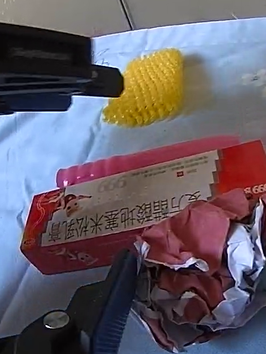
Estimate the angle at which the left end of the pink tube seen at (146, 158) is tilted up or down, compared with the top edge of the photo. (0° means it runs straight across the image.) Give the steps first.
Ends: left (55, 179); right (239, 138)
Result: down by 13 degrees

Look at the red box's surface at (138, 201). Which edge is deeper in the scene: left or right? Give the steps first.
Normal (right, down, forward): x=-0.35, y=-0.67, z=-0.65
Result: the left edge

